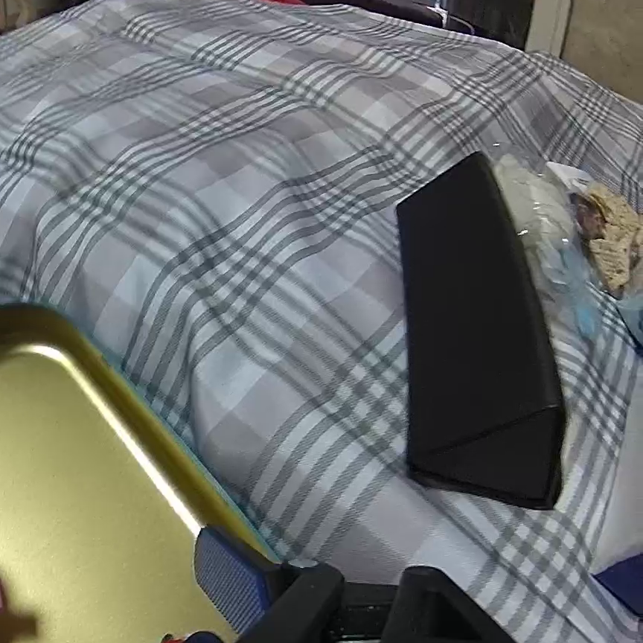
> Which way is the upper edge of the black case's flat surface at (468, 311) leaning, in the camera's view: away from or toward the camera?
away
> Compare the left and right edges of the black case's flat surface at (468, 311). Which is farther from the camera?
left
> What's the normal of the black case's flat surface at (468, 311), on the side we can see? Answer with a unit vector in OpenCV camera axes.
x=-0.64, y=-0.59, z=-0.50
